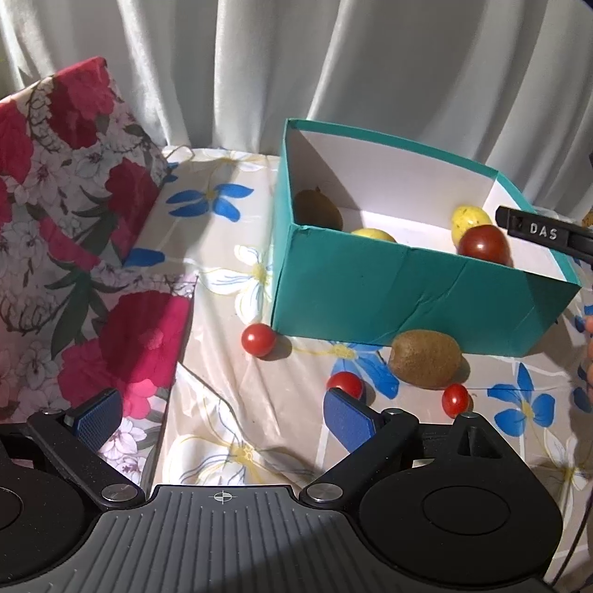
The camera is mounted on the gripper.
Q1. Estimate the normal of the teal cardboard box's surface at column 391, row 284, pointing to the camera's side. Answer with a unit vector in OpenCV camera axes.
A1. x=0.00, y=0.75, z=-0.67

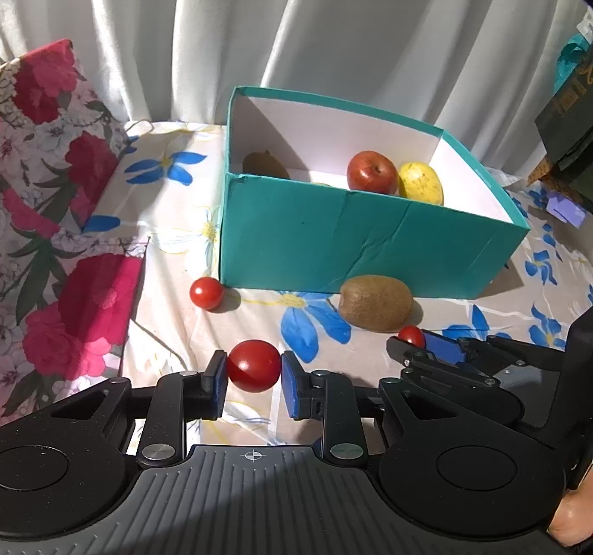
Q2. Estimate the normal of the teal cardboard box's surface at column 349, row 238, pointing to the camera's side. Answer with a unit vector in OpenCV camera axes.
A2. x=0.10, y=0.77, z=-0.63

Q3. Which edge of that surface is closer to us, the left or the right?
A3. the left edge

